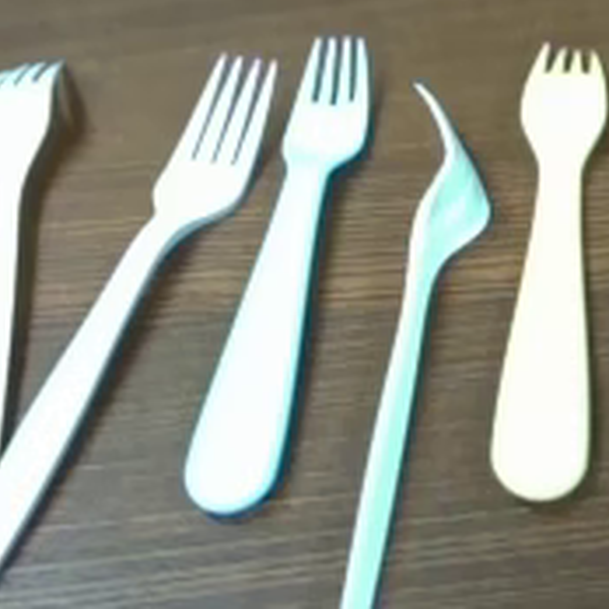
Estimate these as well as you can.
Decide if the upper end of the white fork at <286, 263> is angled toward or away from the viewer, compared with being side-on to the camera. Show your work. Ends: upper <347, 37>; lower <218, 514>
Axis, lower to upper (right, down, forward): (0.19, -0.78, 0.59)
Result: Away from the viewer
